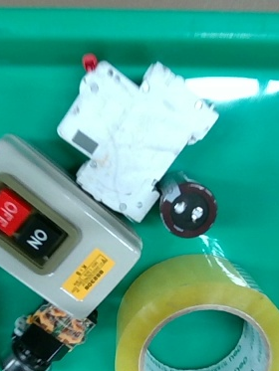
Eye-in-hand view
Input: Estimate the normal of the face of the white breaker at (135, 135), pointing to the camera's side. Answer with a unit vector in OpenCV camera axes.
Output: (0.05, 0.16, -0.99)
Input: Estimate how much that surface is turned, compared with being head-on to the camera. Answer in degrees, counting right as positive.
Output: 2
